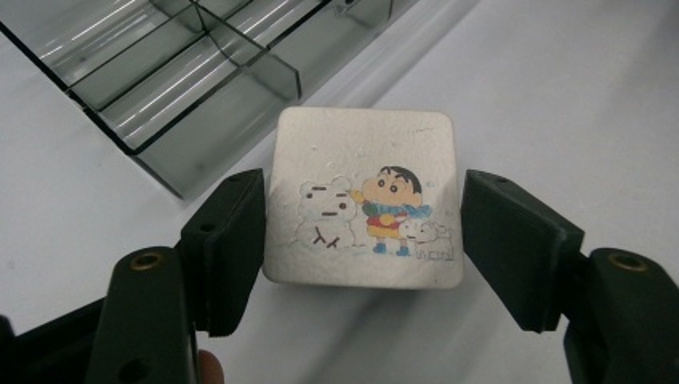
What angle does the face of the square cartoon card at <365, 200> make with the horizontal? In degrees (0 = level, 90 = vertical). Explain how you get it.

Normal (right, down, forward): x=-0.02, y=-0.36, z=-0.93
Up: x=-0.02, y=-0.41, z=-0.91
Result: 3 deg

